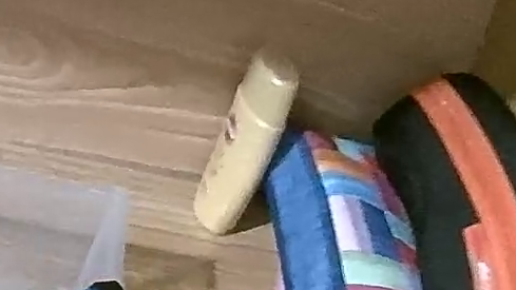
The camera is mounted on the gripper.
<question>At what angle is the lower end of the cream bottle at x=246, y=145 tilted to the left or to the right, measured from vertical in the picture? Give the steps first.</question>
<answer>Ends: lower x=205, y=231; upper x=282, y=58
Result: 24 degrees left</answer>
